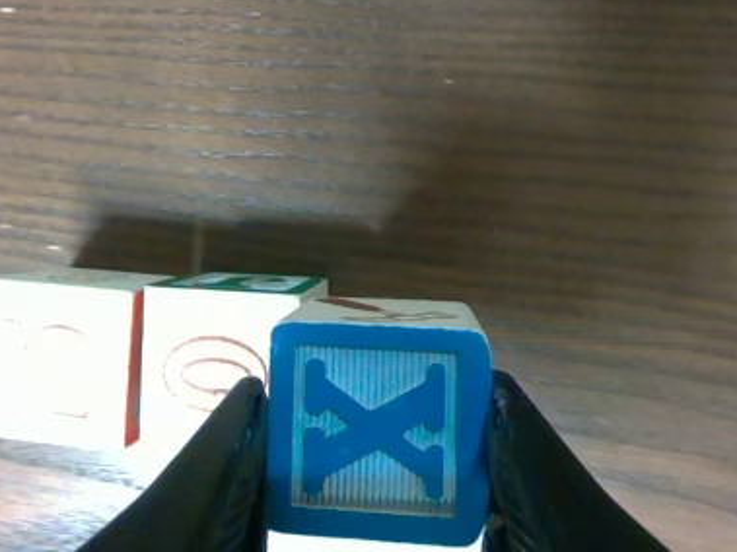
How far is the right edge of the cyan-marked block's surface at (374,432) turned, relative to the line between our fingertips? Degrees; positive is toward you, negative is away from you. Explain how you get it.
Normal (right, down, forward): (-0.05, 0.03, -1.00)
Line between the fingertips: (1.00, 0.01, 0.00)
Result: 3

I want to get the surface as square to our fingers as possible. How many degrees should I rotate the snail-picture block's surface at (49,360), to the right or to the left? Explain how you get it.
Normal (right, down, forward): (-0.08, 0.11, -0.99)
Fingers: (0.00, -0.52, 0.85)
Result: turn it 5° right

